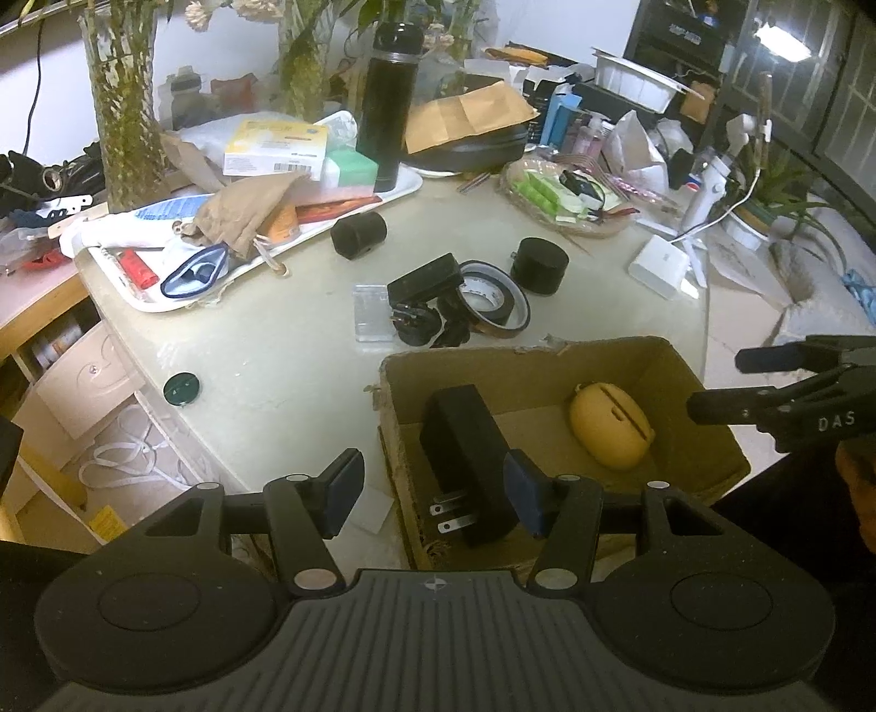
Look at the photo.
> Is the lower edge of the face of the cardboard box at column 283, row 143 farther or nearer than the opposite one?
Nearer
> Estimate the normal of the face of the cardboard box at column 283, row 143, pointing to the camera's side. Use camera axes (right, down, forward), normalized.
[0.32, -0.57, -0.75]
